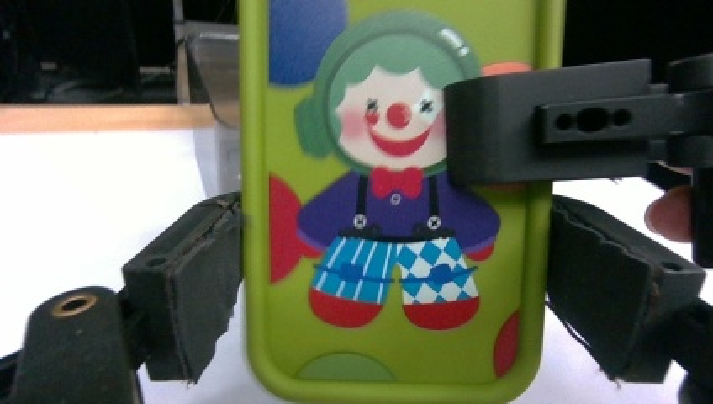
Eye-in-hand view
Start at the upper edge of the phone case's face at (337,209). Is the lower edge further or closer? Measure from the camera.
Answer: further
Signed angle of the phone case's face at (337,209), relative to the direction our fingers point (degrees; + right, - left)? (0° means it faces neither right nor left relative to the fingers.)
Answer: -2
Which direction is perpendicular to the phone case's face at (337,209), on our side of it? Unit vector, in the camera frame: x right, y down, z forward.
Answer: (-0.04, 0.13, -0.99)
